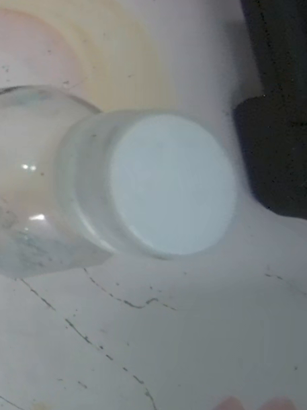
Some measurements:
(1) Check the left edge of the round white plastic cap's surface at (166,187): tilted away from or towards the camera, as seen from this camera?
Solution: Towards
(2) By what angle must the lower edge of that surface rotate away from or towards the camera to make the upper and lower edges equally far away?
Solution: Turn it 2 deg towards the camera
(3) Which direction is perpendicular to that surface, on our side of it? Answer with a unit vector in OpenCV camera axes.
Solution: x=0.72, y=0.05, z=-0.69
